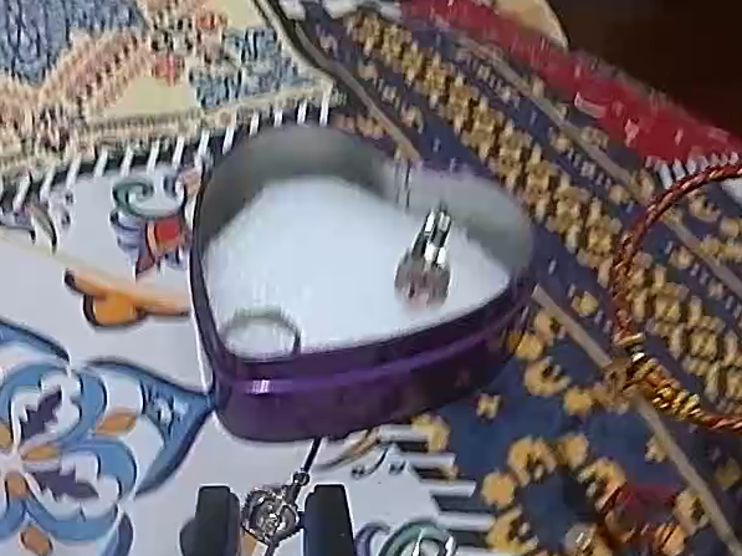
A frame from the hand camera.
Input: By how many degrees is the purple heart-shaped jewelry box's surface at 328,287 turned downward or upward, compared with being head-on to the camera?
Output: up by 48 deg
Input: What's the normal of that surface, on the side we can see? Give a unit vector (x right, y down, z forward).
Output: x=0.03, y=-0.75, z=-0.66
